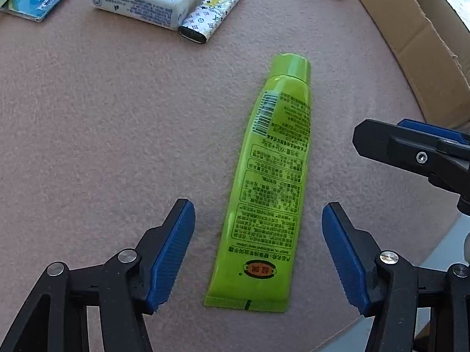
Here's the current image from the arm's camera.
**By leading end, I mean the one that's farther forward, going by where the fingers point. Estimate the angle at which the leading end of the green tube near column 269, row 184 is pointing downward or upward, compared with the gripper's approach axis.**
54° upward.

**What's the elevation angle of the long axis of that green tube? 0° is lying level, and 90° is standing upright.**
6°.

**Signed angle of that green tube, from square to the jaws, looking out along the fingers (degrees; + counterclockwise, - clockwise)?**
-14

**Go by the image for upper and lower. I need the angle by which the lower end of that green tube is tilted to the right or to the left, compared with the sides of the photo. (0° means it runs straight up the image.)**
11° to the left.

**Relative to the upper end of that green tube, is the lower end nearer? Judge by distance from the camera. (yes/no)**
Yes.

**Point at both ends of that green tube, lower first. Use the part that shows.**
column 242, row 313 and column 293, row 54

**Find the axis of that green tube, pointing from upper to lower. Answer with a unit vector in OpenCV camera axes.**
x=-0.22, y=0.96, z=-0.19

